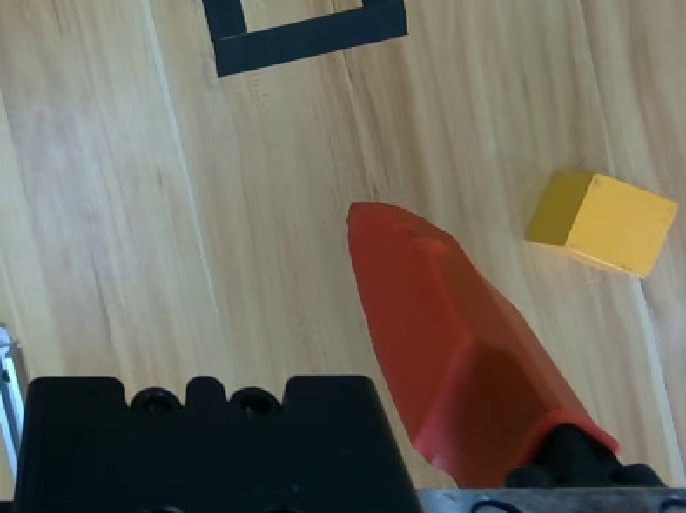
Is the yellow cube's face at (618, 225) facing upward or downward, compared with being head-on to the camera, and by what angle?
5° down

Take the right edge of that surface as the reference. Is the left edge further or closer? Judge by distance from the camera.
closer

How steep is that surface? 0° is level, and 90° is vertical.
0°

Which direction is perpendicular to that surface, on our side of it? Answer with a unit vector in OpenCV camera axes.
x=0.20, y=0.13, z=-0.97

